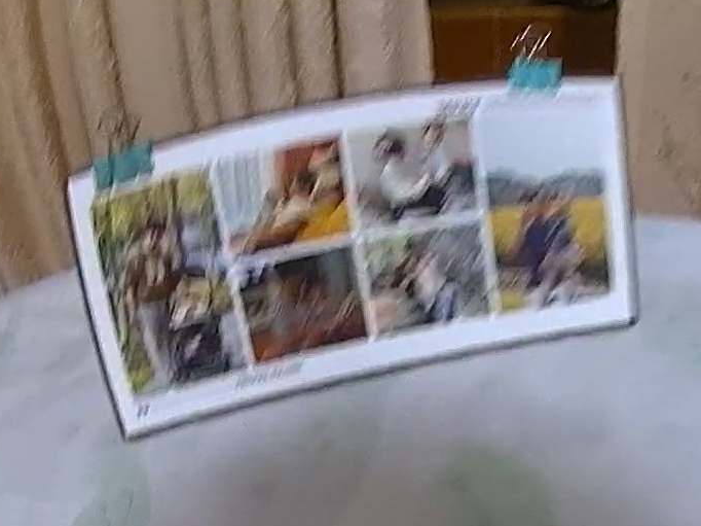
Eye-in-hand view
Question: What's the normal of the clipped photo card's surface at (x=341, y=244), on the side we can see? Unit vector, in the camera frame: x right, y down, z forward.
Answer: [0.04, 0.09, -1.00]

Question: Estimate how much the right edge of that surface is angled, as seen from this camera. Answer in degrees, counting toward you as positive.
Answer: -1

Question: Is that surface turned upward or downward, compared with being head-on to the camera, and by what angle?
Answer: 3° down.

